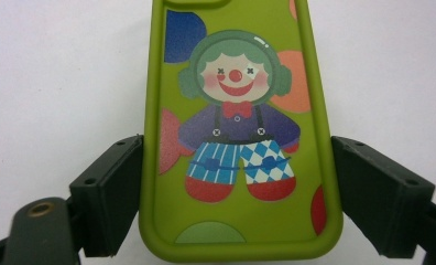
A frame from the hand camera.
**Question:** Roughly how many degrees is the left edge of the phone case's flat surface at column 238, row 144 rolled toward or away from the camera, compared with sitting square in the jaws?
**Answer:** 0°

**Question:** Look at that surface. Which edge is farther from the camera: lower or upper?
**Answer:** upper

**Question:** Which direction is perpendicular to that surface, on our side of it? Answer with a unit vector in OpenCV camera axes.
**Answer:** [0.01, -0.29, -0.96]

